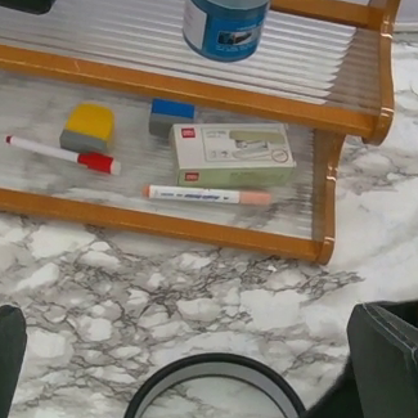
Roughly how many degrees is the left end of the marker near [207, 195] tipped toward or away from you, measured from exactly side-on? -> 8° toward me
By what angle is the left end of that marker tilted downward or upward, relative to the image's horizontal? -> 3° upward
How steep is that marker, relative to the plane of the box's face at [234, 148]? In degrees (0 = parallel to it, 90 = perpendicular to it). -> 1°
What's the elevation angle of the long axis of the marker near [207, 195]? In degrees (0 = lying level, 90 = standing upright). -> 0°
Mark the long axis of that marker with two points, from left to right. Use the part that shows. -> [144, 191] and [270, 199]
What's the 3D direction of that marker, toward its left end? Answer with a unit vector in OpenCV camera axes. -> x=-0.99, y=-0.06, z=-0.13
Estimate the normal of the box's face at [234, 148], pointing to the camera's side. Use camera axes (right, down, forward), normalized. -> x=0.12, y=-0.51, z=-0.85
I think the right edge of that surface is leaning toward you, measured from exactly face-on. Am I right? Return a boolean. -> False
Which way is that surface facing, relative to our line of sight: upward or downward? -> Upward
